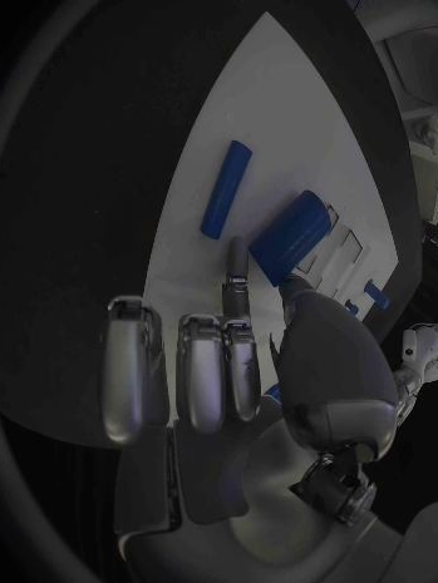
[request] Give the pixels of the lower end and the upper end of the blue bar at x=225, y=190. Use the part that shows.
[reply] x=209, y=237 and x=243, y=144
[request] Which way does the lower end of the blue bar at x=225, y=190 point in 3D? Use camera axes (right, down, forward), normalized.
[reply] [-0.34, 0.81, 0.48]
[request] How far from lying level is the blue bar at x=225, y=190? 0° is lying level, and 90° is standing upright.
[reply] 3 degrees
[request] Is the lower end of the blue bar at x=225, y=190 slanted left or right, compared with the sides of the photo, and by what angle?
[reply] left by 20 degrees
